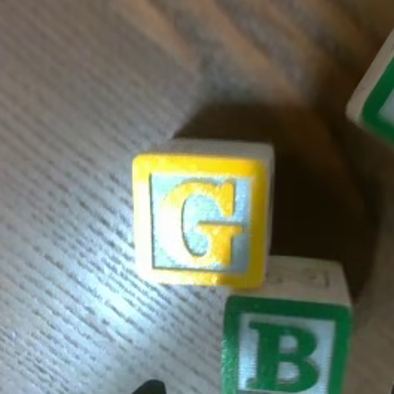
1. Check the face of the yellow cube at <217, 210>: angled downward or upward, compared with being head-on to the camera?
Downward
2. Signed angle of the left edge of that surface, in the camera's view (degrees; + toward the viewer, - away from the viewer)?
-13
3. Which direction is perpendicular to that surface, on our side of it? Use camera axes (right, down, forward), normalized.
(-0.26, 0.23, -0.94)
